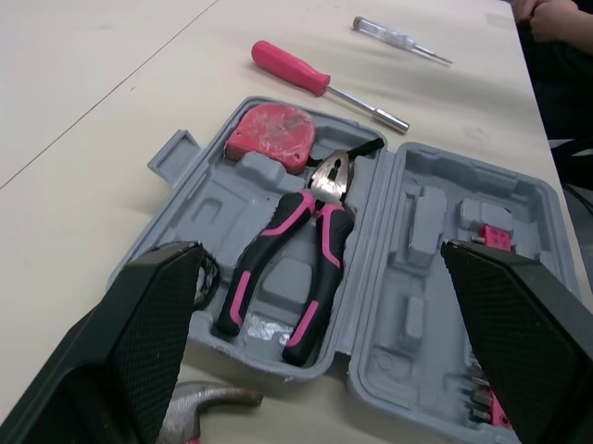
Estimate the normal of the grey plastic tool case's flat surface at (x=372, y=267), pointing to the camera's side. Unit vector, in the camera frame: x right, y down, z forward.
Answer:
x=0.08, y=-0.63, z=-0.78
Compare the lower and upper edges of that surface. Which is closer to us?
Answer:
Lower.
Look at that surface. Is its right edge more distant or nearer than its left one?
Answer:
More distant.
